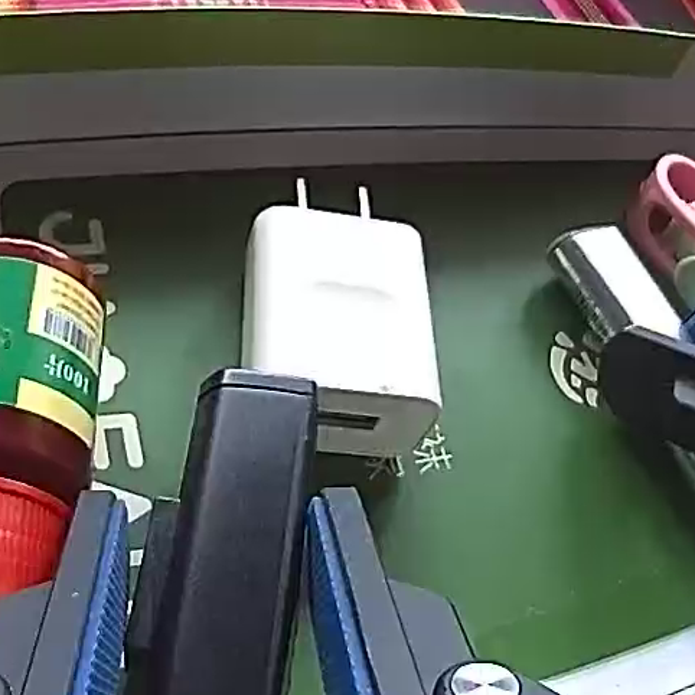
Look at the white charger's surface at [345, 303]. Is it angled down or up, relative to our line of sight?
Up

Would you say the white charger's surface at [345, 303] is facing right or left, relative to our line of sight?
Right

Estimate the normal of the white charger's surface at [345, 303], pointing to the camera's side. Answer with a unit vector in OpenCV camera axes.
x=0.29, y=-0.55, z=-0.78

